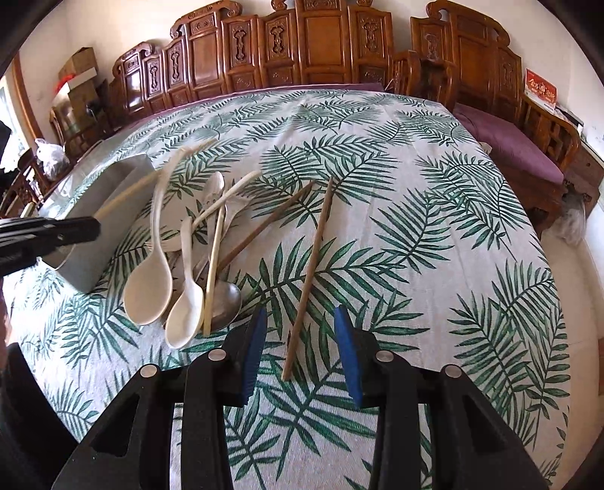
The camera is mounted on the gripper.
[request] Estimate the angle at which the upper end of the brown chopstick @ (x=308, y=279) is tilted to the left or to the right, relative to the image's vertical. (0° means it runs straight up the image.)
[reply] 13° right.
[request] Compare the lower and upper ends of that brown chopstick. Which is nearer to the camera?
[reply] Lower.
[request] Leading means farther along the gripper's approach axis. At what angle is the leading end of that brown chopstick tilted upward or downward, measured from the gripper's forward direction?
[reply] 41° up.
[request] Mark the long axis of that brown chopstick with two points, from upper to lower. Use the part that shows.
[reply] (x=332, y=176) and (x=283, y=380)
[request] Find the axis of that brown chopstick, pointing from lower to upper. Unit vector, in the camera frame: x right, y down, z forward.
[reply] [0.22, -0.78, 0.58]
